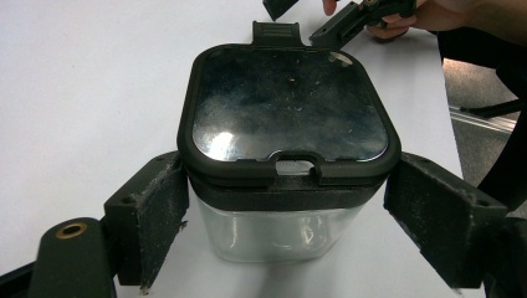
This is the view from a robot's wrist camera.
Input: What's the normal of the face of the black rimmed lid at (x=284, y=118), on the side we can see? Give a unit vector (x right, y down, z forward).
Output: [0.05, -0.60, -0.80]
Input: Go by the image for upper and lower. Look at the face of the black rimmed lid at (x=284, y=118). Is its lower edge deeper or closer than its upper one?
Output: closer
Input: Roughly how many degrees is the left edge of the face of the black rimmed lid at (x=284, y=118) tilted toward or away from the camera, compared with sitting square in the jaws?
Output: 3 degrees toward the camera
